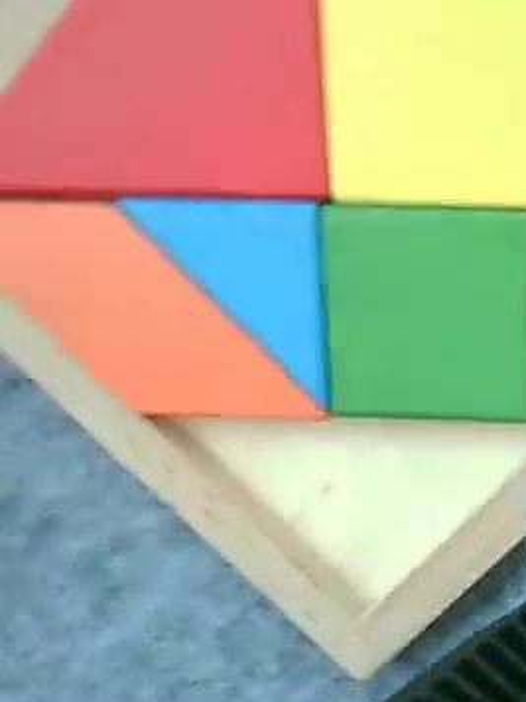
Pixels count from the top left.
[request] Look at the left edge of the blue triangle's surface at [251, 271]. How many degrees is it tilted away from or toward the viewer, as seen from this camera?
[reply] Away by 26 degrees
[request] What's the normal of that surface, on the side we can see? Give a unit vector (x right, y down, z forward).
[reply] [-0.42, 0.11, -0.90]
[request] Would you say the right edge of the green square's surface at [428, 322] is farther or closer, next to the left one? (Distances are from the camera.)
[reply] Closer
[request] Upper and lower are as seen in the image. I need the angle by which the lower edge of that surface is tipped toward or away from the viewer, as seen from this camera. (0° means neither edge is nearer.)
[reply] Away by 4 degrees
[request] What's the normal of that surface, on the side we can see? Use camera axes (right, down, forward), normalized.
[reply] [-0.42, 0.11, -0.90]
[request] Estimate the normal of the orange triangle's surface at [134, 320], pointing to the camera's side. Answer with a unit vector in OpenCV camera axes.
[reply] [-0.42, 0.12, -0.90]
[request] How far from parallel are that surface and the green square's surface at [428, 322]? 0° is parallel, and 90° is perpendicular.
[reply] 1 degree
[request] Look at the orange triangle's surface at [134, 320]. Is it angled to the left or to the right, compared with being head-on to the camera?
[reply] Left
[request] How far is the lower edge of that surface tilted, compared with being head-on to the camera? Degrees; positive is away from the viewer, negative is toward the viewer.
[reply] 7
